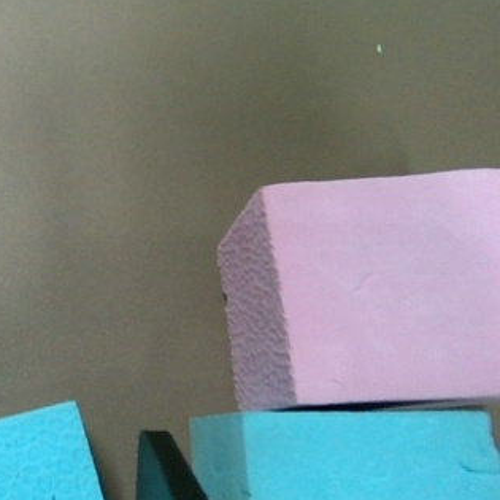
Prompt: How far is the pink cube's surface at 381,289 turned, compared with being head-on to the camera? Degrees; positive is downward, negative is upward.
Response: -15

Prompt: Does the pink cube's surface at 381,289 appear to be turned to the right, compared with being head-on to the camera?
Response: Yes.

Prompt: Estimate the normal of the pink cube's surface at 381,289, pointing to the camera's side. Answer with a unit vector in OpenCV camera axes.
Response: [0.25, -0.29, -0.93]

